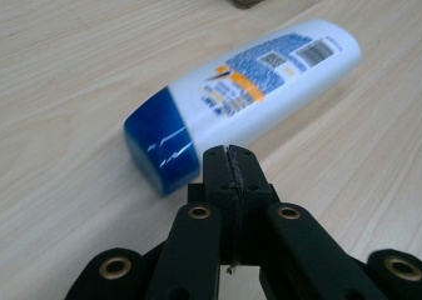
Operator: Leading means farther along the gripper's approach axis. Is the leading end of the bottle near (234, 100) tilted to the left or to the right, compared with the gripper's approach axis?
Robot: Right.
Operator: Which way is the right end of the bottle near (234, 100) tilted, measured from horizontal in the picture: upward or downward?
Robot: Up.
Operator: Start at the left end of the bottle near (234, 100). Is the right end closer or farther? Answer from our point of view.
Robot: Farther.
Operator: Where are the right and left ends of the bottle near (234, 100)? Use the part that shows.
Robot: (351, 30) and (134, 160)
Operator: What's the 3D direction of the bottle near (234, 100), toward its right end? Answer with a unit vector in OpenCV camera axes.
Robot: (0.78, -0.51, 0.37)
